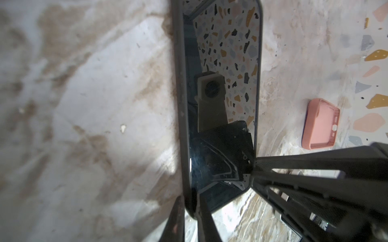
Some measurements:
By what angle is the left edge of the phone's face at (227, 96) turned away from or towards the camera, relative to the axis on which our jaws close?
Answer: 26° towards
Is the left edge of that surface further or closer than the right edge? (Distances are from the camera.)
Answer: Closer
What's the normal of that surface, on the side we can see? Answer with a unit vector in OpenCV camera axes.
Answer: x=0.46, y=0.11, z=-0.88
